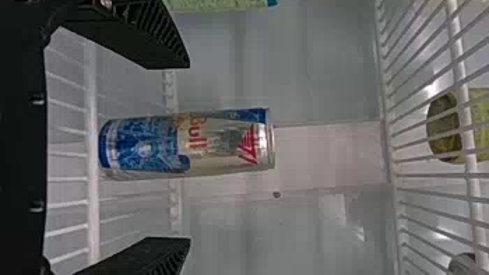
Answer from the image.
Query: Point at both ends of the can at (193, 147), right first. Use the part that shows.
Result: (273, 143) and (99, 152)
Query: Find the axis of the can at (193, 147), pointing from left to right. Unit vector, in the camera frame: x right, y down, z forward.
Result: (0.98, -0.05, -0.17)
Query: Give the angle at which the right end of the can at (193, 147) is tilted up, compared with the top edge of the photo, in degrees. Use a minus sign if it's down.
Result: 3
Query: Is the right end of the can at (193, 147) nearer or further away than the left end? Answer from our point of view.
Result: nearer
